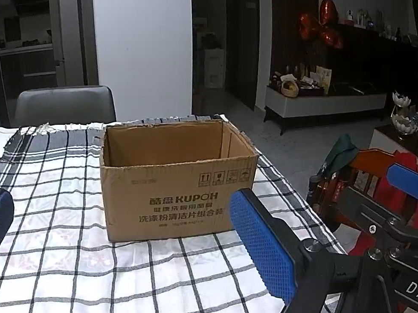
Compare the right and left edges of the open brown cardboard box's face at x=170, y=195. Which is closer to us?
Left

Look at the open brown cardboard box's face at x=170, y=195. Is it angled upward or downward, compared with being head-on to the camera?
Down

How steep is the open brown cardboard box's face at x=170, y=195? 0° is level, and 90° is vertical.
89°

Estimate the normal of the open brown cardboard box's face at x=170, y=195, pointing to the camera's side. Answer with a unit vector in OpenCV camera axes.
(0.29, 0.50, -0.81)

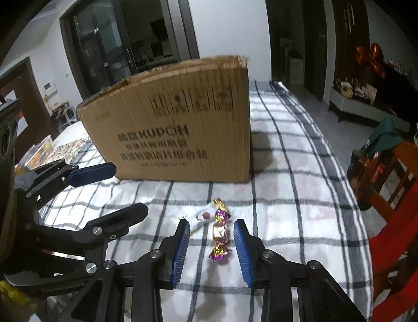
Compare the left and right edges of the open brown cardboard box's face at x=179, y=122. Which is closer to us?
Right

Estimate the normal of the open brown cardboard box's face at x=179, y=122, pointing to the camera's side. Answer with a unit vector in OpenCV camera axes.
(-0.17, 0.67, -0.72)

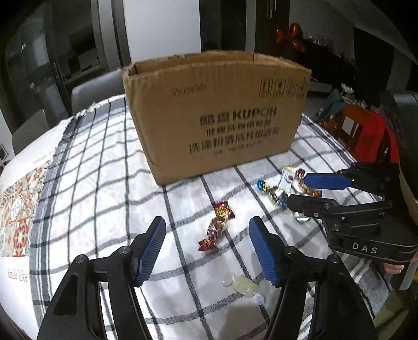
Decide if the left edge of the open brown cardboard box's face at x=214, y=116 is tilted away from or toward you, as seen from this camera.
Toward

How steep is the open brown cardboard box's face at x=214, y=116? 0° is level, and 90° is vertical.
90°

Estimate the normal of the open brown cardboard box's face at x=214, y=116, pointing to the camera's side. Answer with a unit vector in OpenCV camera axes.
(0.33, 0.70, -0.64)

